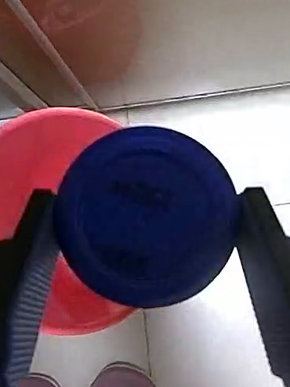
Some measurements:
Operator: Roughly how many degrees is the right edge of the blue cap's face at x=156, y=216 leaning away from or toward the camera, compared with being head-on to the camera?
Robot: 6 degrees toward
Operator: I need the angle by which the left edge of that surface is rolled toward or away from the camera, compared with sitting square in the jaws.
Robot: 7 degrees away
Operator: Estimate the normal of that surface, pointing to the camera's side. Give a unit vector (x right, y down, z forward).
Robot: (-0.12, -0.01, -0.99)
